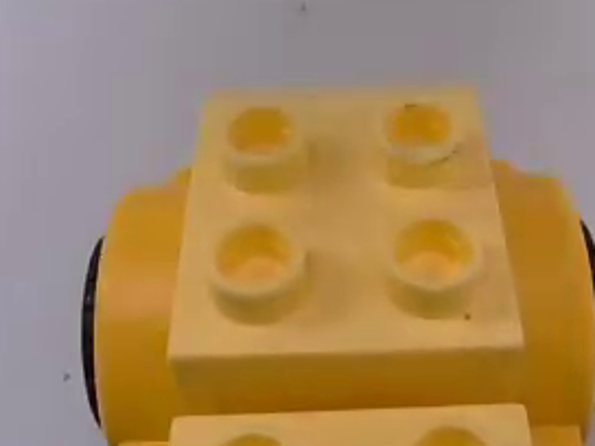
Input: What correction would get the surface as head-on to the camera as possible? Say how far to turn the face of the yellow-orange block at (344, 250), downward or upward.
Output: Turn it down by 34 degrees.
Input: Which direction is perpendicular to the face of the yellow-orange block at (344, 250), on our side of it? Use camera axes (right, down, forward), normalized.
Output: (-0.02, -0.58, -0.81)
